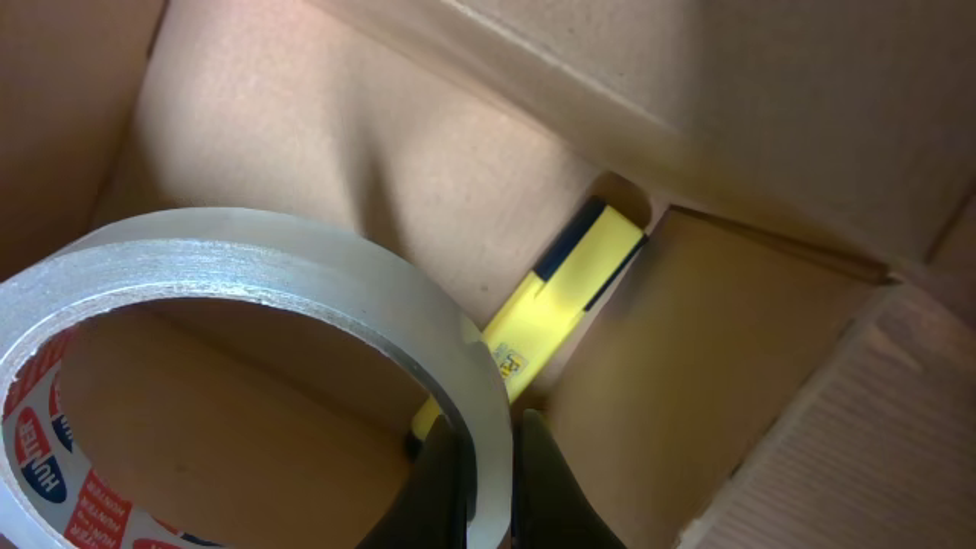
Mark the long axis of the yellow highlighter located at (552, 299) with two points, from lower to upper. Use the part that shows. (486, 383) and (618, 213)
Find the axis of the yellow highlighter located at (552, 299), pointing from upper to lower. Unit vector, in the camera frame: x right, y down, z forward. x=-0.57, y=0.79, z=0.22
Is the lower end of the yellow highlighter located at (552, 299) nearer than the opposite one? No.
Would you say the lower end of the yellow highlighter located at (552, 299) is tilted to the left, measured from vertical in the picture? Yes.
